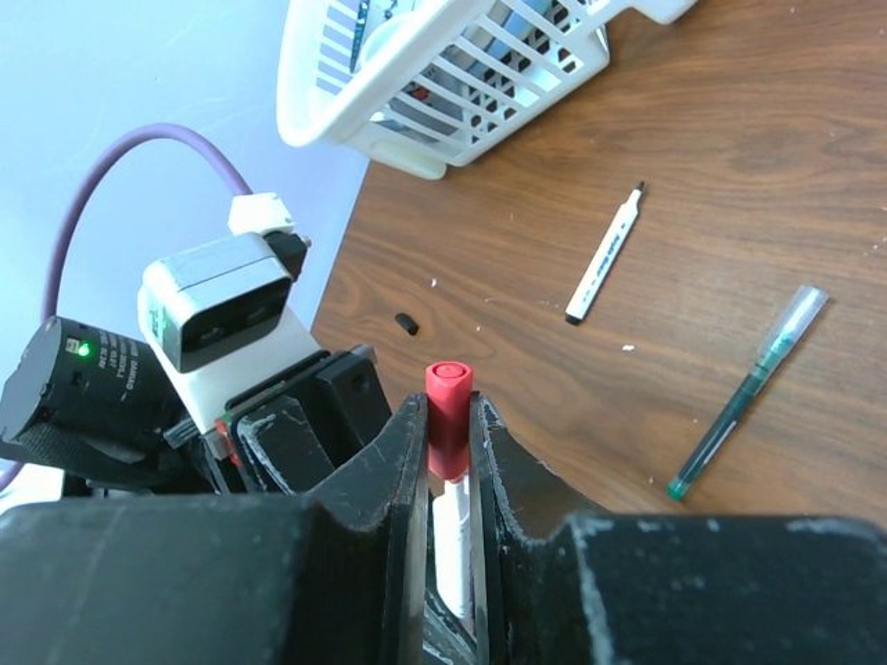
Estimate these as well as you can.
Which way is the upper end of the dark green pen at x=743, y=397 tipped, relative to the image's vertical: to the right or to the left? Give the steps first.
Ends: upper x=817, y=288; lower x=673, y=499
Result: to the right
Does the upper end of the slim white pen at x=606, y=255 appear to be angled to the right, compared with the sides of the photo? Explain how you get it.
Ends: upper x=644, y=183; lower x=571, y=323
Result: yes
